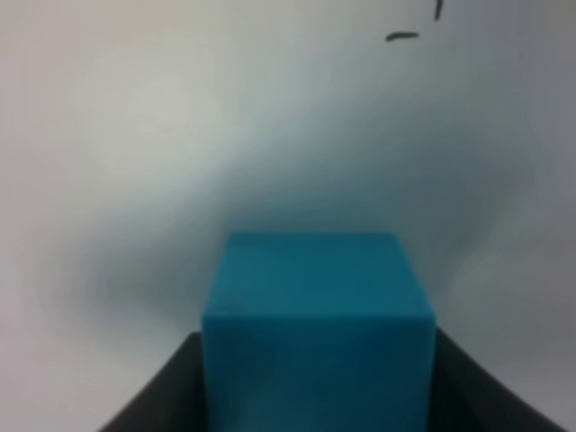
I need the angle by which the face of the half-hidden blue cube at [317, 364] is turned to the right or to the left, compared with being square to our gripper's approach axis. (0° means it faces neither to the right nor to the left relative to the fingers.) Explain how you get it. Normal (right, down, forward): (0.05, 0.26, -0.97)
Fingers: (-0.03, -0.38, 0.92)
Result: Right by 1°
